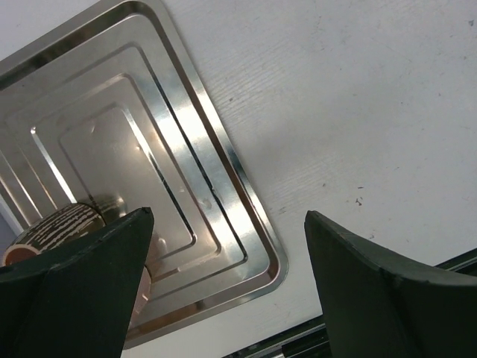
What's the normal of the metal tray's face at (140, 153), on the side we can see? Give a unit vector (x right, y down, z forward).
[-0.05, 0.19, -0.98]
